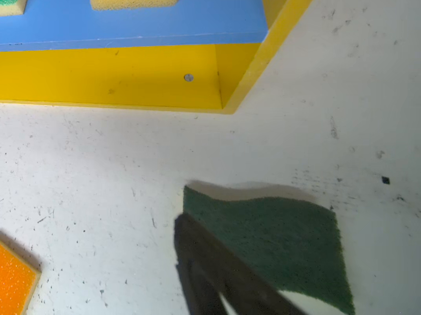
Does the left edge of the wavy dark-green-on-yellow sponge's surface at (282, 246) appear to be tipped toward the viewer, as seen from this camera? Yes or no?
yes
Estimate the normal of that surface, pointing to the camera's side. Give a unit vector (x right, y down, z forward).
[0.18, -0.23, -0.96]
